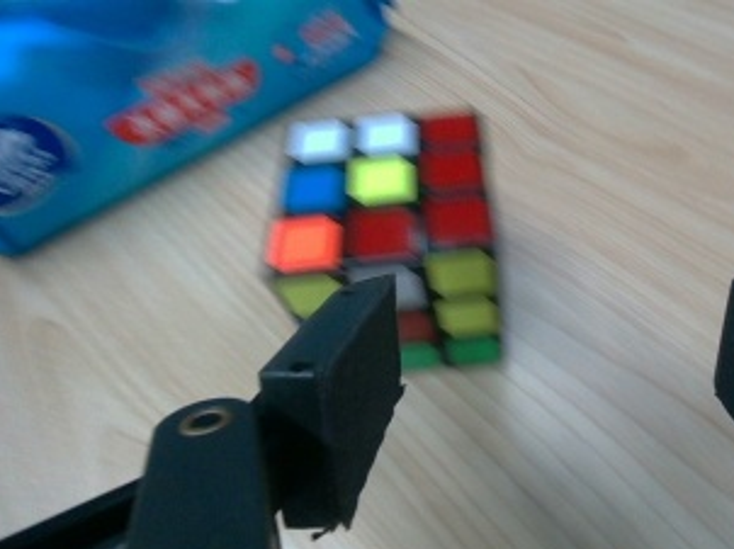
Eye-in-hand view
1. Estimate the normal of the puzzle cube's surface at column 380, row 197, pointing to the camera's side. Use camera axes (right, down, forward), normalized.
[-0.25, -0.59, -0.77]
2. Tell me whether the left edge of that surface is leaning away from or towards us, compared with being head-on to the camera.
away
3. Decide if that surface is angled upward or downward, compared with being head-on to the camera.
up
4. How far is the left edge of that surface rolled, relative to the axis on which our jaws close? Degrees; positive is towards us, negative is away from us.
-3
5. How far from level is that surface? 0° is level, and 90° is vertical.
1 degree
